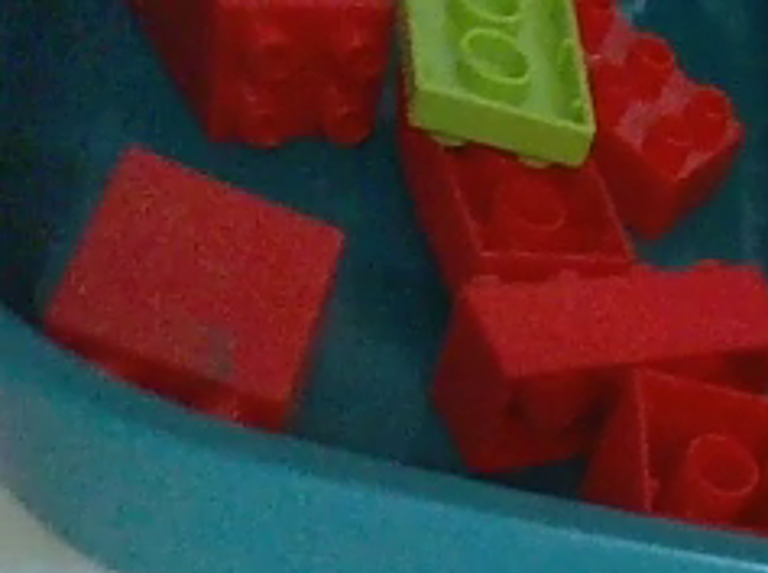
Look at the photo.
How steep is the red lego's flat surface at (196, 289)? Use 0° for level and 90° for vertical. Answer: 0°
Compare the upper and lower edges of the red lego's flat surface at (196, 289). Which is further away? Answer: the upper edge
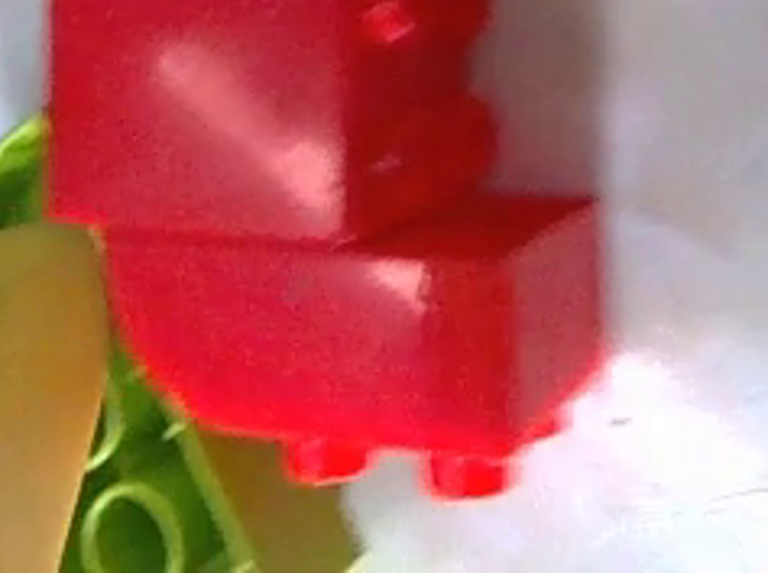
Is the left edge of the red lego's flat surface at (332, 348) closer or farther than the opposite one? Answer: farther
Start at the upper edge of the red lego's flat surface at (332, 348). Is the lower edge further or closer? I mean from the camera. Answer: further
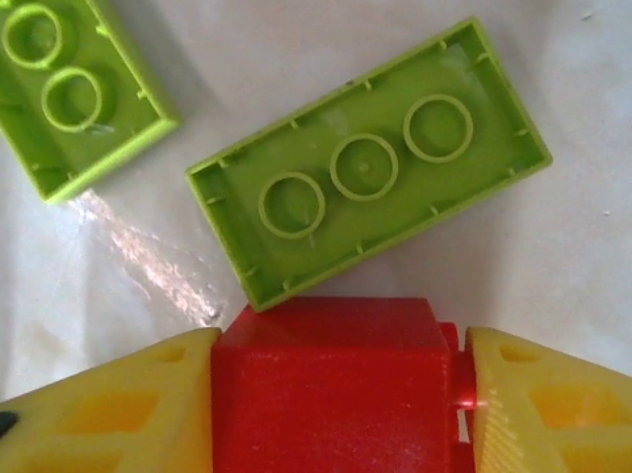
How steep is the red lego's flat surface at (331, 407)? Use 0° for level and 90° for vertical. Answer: 4°
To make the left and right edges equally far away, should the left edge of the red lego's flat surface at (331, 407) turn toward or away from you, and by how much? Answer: turn it 5° toward me
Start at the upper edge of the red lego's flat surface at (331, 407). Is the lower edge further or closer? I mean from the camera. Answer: further
